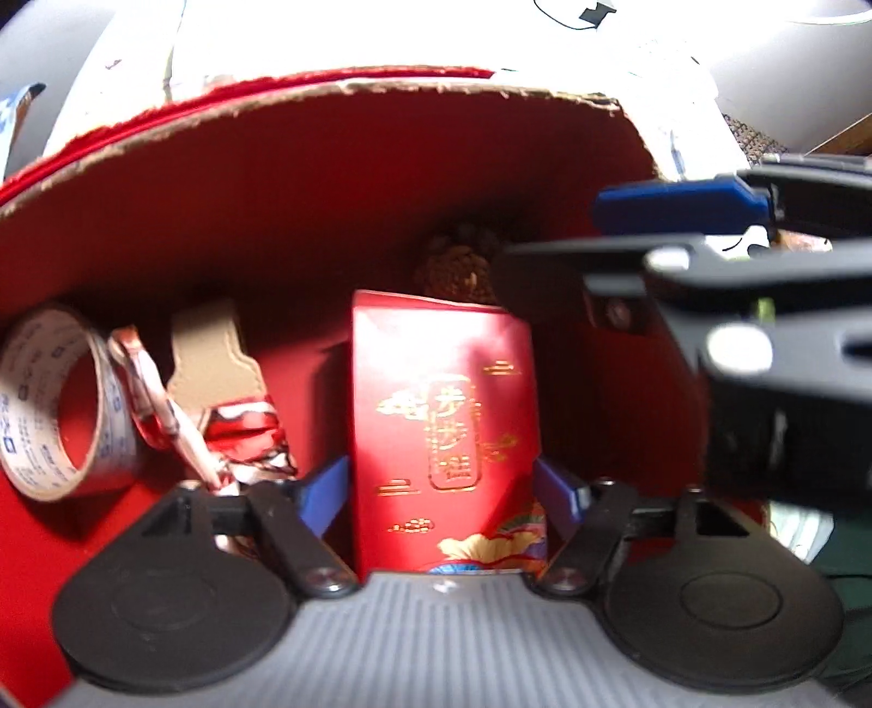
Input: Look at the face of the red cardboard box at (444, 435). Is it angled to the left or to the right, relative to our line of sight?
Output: To the right
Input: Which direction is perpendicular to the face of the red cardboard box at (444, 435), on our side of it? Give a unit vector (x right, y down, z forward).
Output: x=0.23, y=-0.08, z=-0.97
